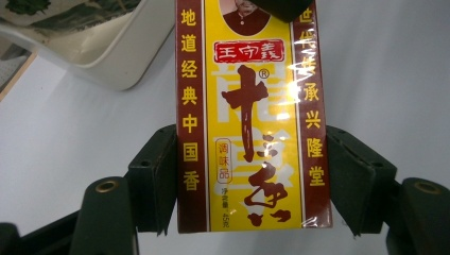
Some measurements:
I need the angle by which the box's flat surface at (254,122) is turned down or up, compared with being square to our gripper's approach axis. 22° up
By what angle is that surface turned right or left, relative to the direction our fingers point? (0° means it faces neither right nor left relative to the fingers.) 1° left
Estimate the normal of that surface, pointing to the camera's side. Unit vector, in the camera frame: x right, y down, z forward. (-0.01, -0.07, -1.00)
